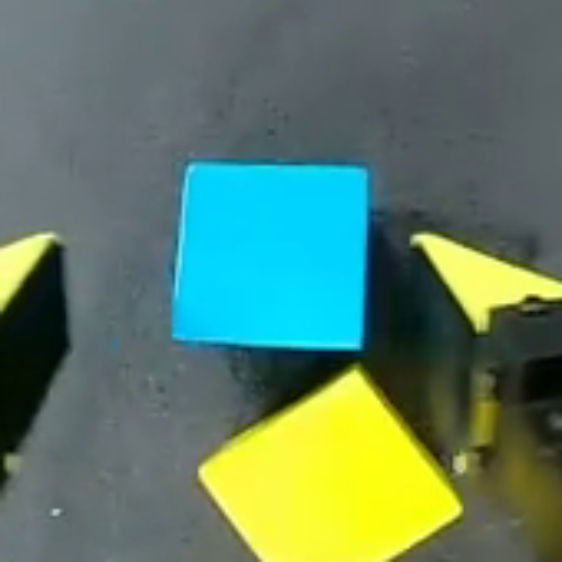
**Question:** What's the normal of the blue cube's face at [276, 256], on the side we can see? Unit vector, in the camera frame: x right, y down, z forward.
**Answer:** [-0.07, -0.14, -0.99]

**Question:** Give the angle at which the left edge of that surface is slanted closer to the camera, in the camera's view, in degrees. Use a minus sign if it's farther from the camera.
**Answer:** -4

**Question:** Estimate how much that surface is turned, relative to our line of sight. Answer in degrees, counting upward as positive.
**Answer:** 10

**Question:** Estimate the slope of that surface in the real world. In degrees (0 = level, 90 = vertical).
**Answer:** 4°

